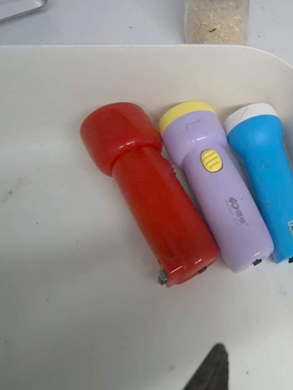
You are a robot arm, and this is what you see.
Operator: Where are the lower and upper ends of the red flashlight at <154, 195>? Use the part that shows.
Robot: <200, 273> and <102, 106>
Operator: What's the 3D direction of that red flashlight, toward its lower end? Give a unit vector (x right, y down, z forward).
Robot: (0.45, 0.82, -0.36)
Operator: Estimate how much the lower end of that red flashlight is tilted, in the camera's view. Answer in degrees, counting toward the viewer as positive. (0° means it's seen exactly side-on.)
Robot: 22
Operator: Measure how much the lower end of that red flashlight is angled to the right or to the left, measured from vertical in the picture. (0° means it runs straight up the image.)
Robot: 30° to the right.
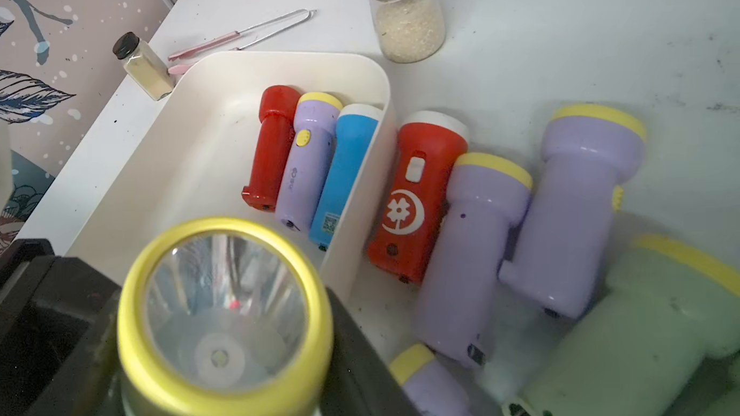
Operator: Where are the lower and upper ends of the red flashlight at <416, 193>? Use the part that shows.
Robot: <395, 277> and <437, 112>
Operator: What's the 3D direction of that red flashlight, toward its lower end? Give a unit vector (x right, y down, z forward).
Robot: (-0.31, 0.93, -0.21)
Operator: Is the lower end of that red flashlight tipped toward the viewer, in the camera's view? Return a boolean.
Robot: True
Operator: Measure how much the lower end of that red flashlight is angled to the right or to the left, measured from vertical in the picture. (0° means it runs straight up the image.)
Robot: 14° to the left.
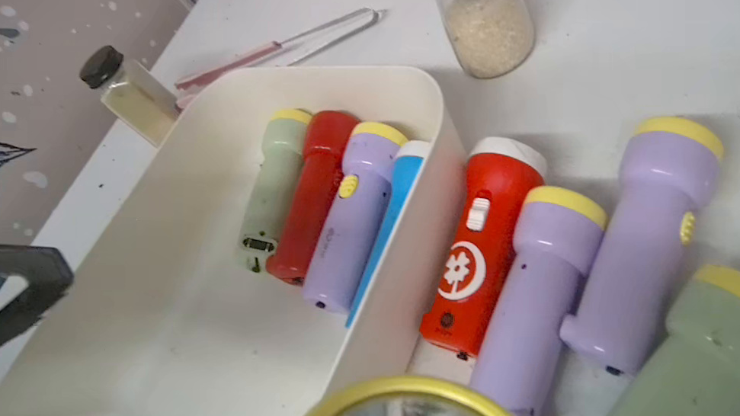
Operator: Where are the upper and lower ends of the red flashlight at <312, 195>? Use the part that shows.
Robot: <337, 109> and <288, 282>
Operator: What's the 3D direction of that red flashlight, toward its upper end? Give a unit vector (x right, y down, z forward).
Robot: (0.22, -0.90, 0.38)
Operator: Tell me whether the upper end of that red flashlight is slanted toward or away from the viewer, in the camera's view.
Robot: Away from the viewer.
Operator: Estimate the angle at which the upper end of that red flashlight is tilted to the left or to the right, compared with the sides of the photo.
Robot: 16° to the right.
